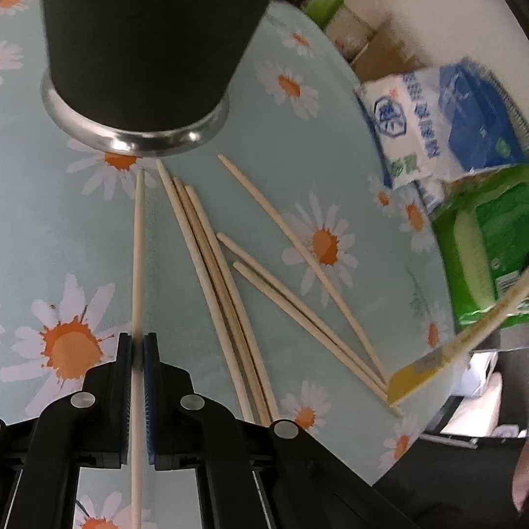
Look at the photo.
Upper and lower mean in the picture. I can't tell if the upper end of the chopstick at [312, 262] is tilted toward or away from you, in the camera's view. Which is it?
toward
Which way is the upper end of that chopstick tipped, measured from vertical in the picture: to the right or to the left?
left
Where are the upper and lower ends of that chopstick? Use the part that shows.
[218, 155] and [387, 381]
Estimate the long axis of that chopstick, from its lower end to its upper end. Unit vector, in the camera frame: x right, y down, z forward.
[-0.64, -0.75, -0.19]
